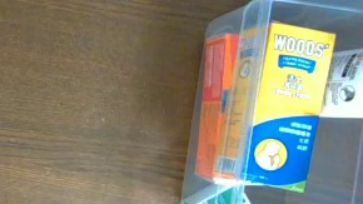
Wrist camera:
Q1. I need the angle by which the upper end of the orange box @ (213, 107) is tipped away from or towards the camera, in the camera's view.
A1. 5° away

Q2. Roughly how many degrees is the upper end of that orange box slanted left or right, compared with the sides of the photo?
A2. 8° right

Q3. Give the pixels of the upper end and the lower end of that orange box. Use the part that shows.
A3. (223, 34) and (203, 178)

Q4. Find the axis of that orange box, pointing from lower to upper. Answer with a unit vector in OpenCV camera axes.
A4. (0.12, -0.99, 0.09)

